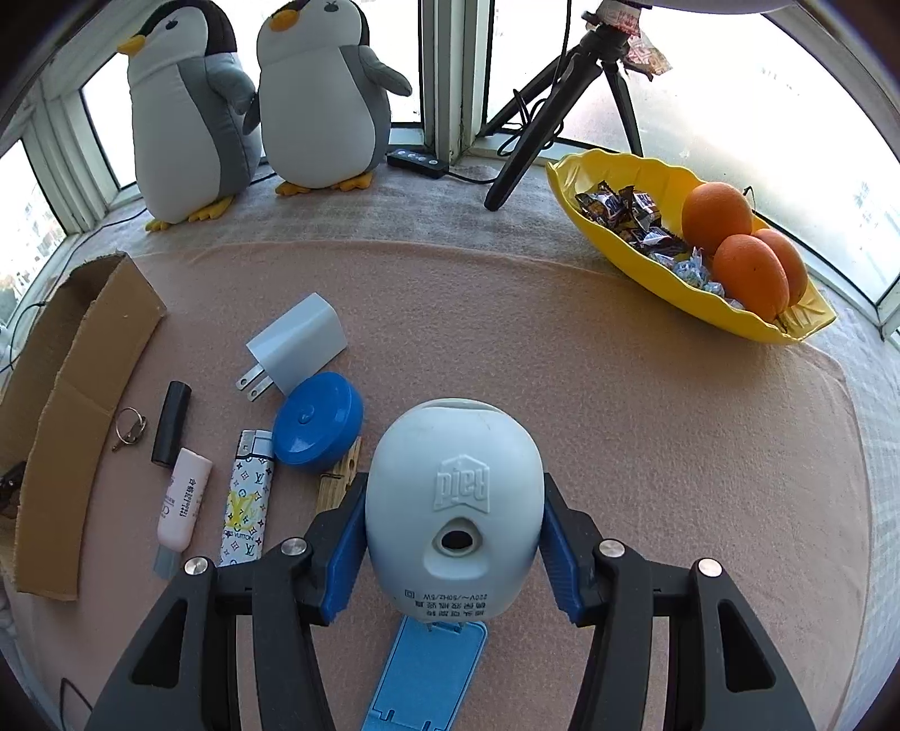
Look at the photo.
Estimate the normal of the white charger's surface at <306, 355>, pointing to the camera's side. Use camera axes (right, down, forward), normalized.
x=0.76, y=0.54, z=-0.37
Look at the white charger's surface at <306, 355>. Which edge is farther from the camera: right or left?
right
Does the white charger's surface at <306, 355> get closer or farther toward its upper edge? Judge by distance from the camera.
closer
